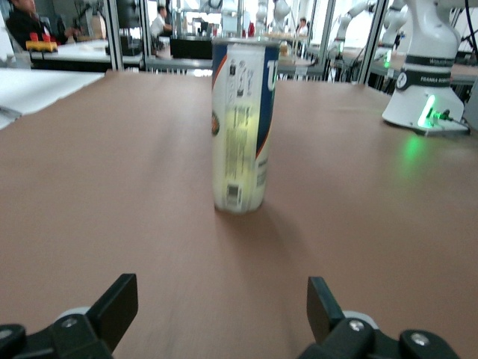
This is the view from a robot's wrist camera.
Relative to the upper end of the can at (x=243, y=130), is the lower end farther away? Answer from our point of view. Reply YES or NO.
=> YES
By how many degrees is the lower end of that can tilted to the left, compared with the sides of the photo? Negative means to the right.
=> 2
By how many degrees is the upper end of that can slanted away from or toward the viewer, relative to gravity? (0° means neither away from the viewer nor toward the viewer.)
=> 1° toward the viewer
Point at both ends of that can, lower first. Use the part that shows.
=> (x=240, y=213) and (x=246, y=38)
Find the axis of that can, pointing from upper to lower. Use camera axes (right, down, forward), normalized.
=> x=-0.03, y=0.87, z=0.49
